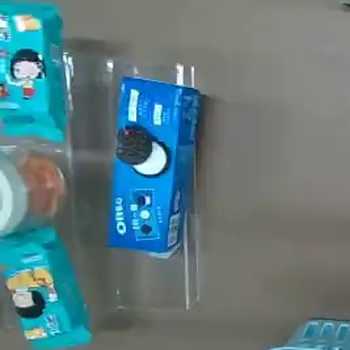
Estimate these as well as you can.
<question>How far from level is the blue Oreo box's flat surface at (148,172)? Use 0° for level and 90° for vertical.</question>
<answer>1°</answer>
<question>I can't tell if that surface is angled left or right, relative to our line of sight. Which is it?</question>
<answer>left</answer>
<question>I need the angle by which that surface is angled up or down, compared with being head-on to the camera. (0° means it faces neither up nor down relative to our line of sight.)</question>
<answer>5° down</answer>
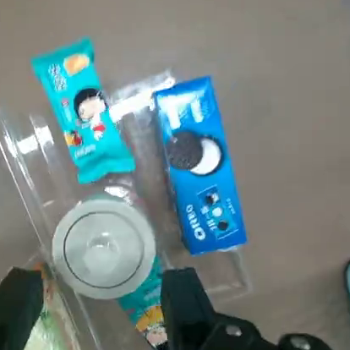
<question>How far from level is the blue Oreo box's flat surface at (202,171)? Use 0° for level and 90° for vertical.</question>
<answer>1°</answer>
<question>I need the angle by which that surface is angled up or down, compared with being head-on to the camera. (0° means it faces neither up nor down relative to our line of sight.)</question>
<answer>3° down</answer>
